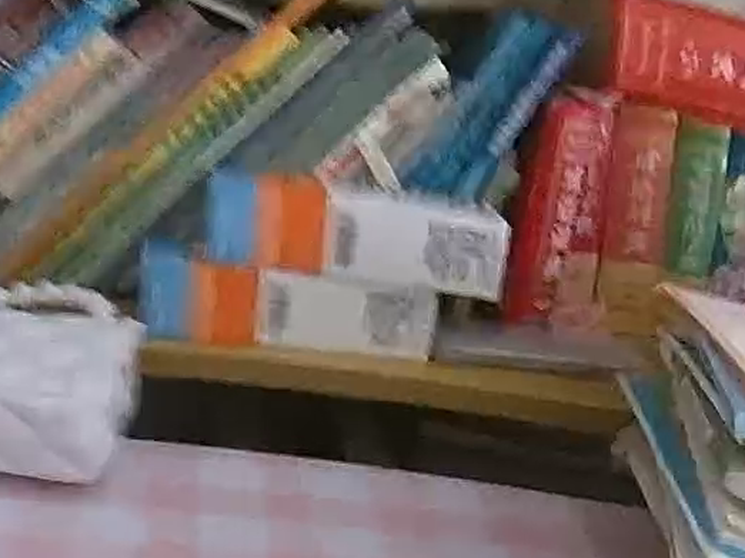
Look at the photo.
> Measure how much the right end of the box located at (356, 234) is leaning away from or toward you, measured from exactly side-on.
Away from me by 7 degrees.
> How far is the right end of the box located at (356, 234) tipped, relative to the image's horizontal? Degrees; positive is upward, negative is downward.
-9
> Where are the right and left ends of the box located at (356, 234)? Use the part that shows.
(506, 262) and (205, 213)
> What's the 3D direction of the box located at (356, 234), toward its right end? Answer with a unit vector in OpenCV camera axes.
(0.98, 0.14, 0.14)
